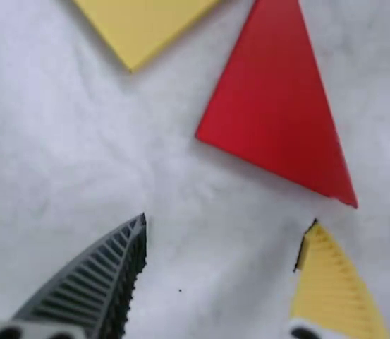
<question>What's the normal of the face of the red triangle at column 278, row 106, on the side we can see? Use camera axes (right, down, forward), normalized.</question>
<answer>x=0.05, y=0.16, z=-0.99</answer>
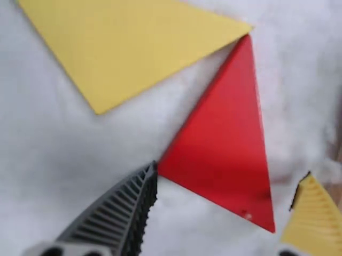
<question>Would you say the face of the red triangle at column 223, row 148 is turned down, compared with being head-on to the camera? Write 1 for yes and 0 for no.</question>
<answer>1</answer>
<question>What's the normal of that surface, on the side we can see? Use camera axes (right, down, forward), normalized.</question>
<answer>x=0.00, y=0.38, z=-0.93</answer>
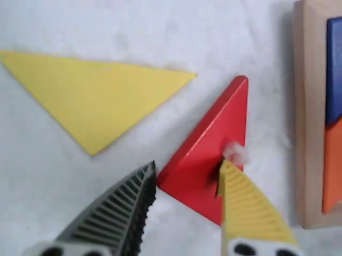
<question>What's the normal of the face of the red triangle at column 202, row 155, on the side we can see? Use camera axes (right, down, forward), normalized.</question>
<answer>x=0.20, y=0.33, z=-0.92</answer>
